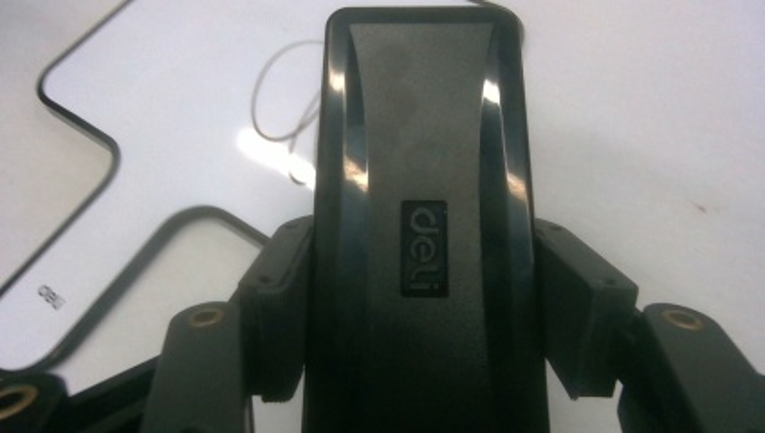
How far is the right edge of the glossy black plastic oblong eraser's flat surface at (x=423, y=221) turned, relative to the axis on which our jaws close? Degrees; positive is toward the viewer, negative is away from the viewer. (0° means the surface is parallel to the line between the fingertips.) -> 4
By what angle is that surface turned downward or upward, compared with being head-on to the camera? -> up by 11°
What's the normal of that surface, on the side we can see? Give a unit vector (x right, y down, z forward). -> x=-0.06, y=-0.20, z=-0.98
